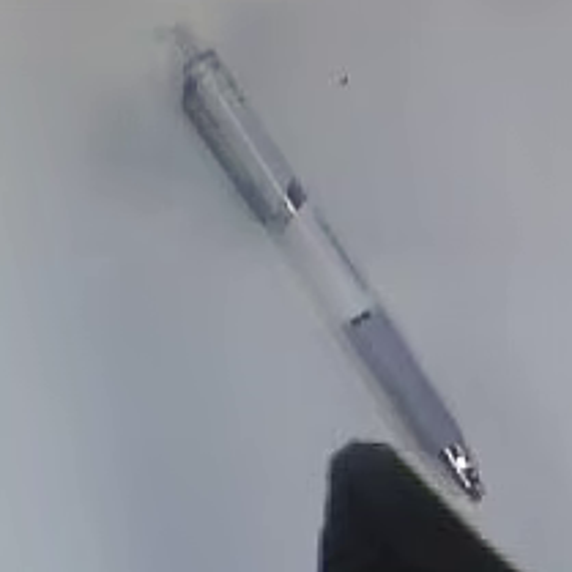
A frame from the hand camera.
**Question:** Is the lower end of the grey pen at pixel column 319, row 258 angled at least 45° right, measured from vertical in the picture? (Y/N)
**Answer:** N

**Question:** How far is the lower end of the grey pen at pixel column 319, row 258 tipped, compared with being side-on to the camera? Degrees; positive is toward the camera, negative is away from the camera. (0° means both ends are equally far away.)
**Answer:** 2

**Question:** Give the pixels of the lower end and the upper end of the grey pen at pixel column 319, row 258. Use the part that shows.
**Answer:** column 482, row 496 and column 168, row 34

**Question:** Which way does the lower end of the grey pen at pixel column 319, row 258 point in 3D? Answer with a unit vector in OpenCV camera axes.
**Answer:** [0.55, 0.83, -0.03]

